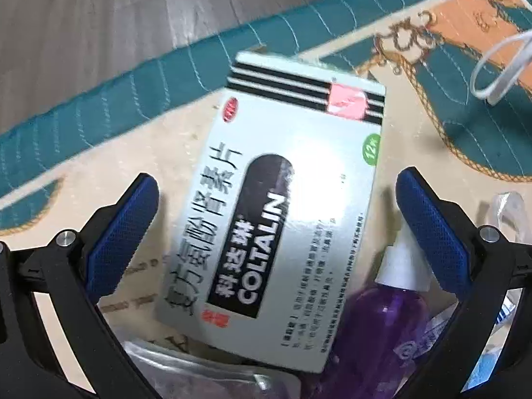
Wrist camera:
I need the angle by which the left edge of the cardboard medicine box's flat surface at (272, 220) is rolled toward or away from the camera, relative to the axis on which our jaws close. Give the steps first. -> Normal (right, down, forward): x=-0.10, y=-0.13, z=-0.99
Line between the fingertips: x=1.00, y=0.01, z=-0.03
Result: 4° away
